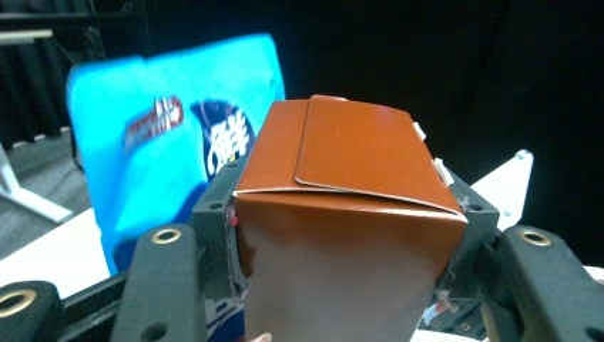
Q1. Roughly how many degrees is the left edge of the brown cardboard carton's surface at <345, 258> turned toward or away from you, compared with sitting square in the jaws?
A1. 3° away from me

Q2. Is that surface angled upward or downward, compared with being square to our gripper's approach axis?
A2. Downward

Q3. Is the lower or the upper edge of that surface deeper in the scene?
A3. The lower edge

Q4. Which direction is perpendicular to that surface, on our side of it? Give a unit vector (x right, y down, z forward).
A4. (-0.05, 0.48, -0.87)

